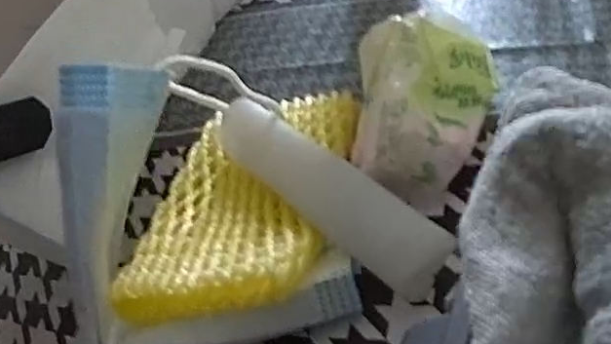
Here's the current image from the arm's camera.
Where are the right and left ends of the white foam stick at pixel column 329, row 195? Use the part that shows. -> column 438, row 276 and column 224, row 109
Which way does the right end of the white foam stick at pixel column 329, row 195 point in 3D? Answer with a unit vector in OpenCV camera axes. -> [0.61, 0.46, -0.64]
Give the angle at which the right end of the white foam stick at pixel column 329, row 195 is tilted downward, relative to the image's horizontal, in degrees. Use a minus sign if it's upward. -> 38
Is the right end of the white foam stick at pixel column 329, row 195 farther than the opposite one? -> no
